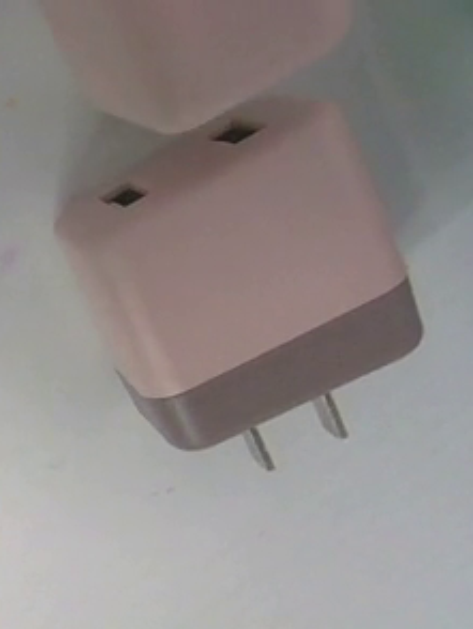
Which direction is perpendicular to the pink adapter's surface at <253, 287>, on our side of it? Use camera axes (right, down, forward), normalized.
(0.37, 0.27, -0.89)
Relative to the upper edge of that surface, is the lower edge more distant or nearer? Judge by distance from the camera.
more distant
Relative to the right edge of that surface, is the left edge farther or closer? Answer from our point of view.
closer
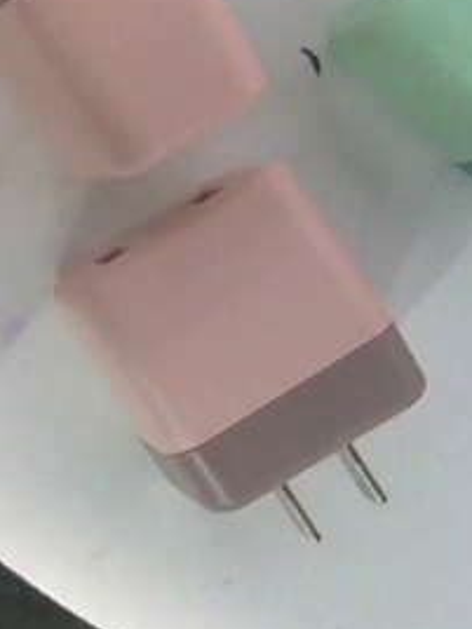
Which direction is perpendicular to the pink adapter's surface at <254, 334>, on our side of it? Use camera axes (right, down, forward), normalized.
(0.33, 0.08, -0.94)
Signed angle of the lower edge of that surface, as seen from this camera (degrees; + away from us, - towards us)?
6
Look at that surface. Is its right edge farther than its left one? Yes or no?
yes
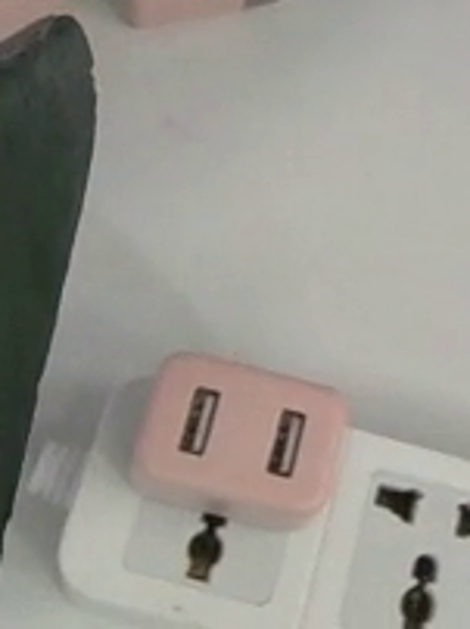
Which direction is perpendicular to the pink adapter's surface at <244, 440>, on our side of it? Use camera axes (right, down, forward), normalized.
(0.05, -0.20, -0.98)
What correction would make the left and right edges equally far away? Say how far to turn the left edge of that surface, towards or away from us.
turn it away from us by 3°
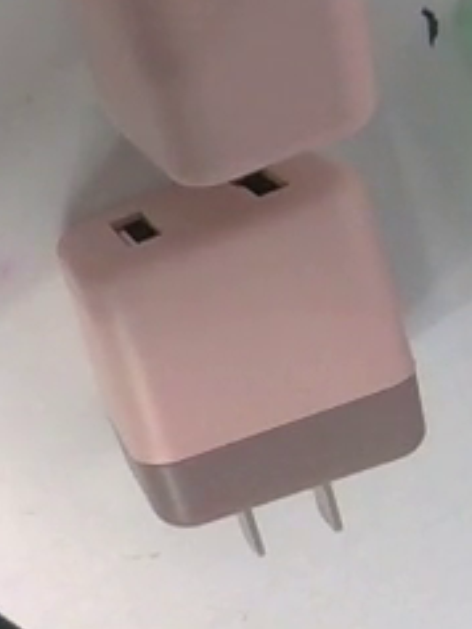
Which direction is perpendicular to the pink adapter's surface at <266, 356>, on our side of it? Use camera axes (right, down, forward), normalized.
(0.32, 0.35, -0.88)
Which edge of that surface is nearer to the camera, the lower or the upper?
upper
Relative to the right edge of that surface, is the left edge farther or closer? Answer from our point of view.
closer
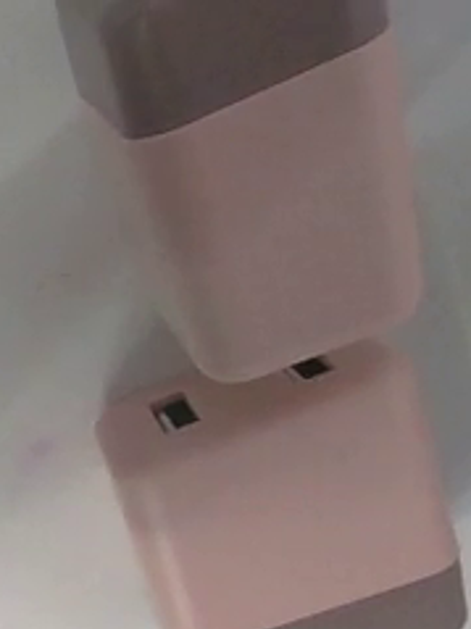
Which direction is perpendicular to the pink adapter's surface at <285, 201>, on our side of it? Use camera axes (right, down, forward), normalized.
(0.27, 0.35, -0.90)
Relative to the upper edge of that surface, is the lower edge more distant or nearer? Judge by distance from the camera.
more distant
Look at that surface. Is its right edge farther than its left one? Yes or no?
yes
